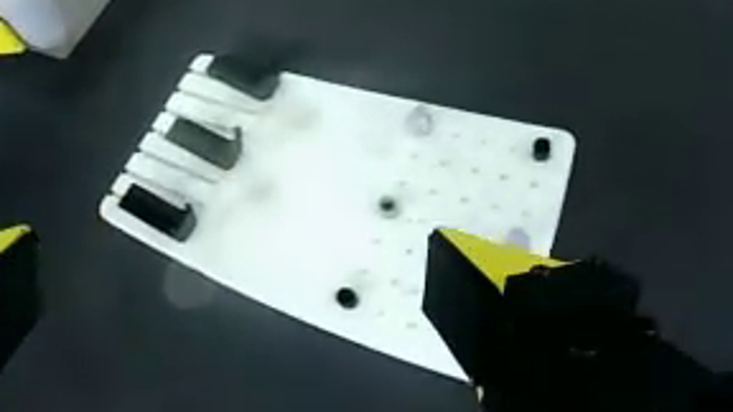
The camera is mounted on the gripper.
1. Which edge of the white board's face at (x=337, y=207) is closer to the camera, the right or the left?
right
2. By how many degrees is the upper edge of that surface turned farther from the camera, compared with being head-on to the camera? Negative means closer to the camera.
24
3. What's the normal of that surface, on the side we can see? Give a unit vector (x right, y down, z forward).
[-0.18, -0.39, -0.90]
